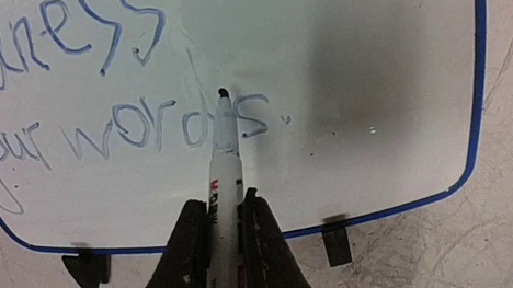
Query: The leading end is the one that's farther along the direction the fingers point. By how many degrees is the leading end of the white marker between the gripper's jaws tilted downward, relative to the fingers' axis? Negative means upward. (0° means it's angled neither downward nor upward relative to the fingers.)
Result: 8
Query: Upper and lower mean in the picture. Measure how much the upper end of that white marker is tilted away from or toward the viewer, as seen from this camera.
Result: away by 51°
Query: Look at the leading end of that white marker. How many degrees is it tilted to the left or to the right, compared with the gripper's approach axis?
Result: 0°
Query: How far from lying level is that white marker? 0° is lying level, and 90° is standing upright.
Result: 33°
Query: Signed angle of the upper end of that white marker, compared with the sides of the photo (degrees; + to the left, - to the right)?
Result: 0
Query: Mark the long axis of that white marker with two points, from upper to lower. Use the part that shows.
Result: <225, 89> and <226, 287>
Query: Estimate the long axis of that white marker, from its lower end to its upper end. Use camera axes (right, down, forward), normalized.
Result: x=-0.07, y=-0.60, z=0.80
